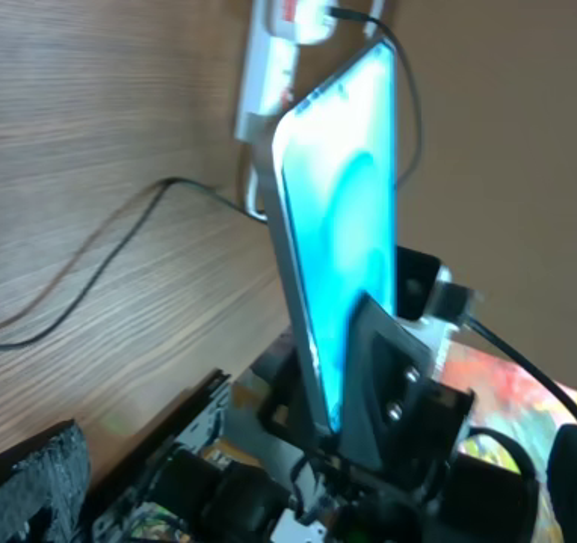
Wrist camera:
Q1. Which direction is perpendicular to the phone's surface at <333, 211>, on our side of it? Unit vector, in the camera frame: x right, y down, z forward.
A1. [0.80, 0.29, -0.52]

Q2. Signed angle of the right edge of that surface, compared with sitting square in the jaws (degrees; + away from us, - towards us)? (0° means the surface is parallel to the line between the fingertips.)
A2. 57

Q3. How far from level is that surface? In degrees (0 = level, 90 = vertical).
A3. 13 degrees.

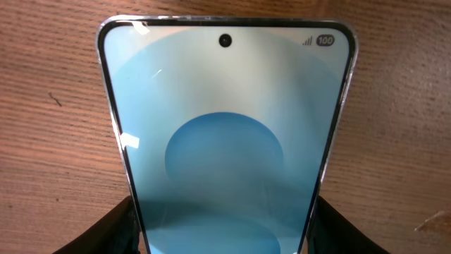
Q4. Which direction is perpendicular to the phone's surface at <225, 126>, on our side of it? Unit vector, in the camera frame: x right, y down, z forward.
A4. [-0.01, 0.43, -0.90]

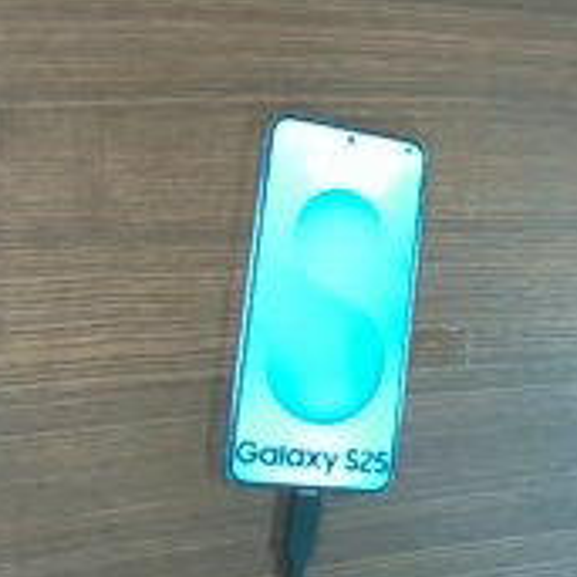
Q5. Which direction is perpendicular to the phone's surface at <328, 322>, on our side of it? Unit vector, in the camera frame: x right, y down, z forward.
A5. [0.31, -0.04, -0.95]

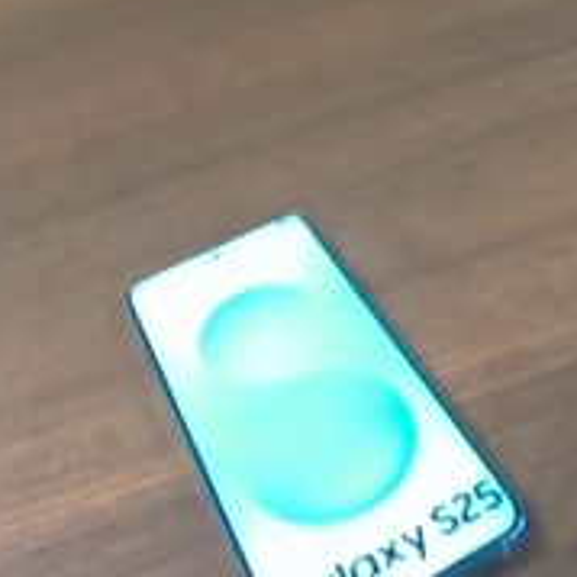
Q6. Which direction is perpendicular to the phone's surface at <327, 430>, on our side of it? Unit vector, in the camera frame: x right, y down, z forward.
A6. [-0.23, -0.70, -0.68]

